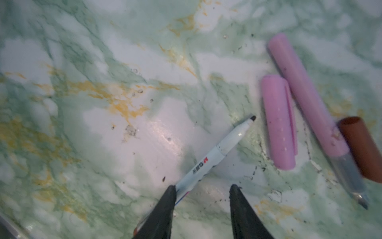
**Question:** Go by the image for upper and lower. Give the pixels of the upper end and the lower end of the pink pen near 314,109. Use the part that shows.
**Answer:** 274,36 and 367,208

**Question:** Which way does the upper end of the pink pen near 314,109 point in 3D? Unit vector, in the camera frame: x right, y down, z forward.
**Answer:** [-0.54, -0.84, -0.04]

